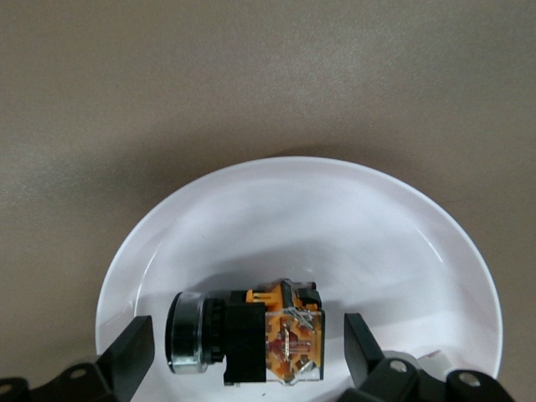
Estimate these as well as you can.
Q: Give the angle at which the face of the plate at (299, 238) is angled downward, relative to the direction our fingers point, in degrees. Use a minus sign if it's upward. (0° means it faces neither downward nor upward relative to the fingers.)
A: 8
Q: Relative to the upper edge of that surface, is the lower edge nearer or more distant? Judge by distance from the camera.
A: More distant.
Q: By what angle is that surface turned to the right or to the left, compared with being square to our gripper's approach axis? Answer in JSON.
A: {"direction": "left", "degrees": 1}
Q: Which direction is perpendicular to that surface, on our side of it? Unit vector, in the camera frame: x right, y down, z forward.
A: x=-0.02, y=0.24, z=-0.97
